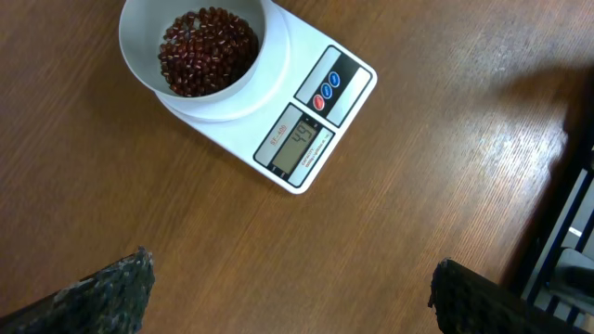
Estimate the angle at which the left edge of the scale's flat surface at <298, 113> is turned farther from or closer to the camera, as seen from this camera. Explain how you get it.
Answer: Normal (right, down, forward): (0.09, -0.05, -0.99)
Result: closer to the camera by 6 degrees
